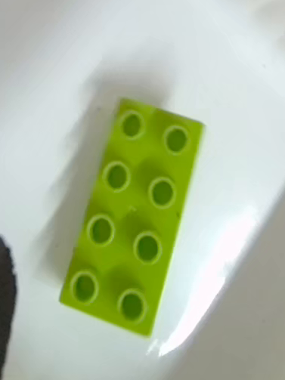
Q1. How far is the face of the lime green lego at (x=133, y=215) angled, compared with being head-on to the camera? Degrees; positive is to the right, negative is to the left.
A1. -3

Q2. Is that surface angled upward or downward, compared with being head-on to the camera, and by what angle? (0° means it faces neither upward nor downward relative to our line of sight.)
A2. Downward by 6°.

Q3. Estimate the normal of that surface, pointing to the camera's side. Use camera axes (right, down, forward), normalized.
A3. (-0.04, 0.07, -1.00)

